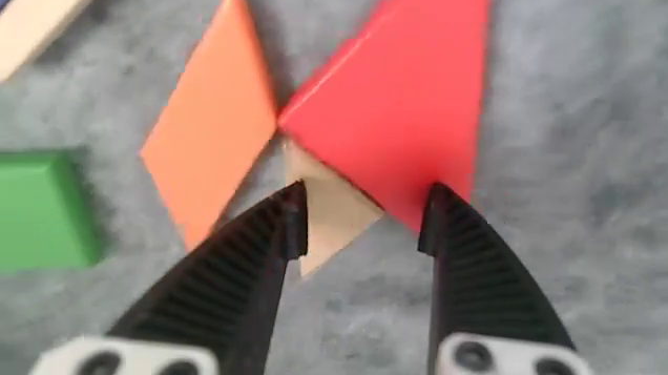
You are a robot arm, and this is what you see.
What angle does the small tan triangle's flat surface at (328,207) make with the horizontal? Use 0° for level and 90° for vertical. 2 degrees
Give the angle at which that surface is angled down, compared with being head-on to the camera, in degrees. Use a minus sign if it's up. 35
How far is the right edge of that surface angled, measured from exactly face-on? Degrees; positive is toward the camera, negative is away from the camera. 7
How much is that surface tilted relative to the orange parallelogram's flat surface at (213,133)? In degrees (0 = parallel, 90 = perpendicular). 3 degrees
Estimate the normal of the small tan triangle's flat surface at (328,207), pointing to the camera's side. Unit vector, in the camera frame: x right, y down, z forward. [-0.09, 0.53, -0.84]
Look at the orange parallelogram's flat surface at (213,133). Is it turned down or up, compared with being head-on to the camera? down
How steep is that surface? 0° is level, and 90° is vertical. 2 degrees
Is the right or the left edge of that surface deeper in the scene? the left edge
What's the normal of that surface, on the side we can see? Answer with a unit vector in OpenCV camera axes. [-0.12, 0.56, -0.82]
